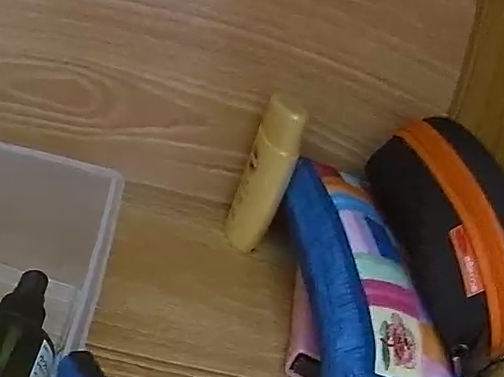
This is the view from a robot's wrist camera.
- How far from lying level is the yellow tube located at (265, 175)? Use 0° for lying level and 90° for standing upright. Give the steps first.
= Ends: lower (236, 250); upper (290, 100)
Axis, upper to lower (right, down, forward): x=-0.34, y=0.83, z=0.45
Up: x=0.36, y=-0.82, z=-0.44
Result: 89 deg.
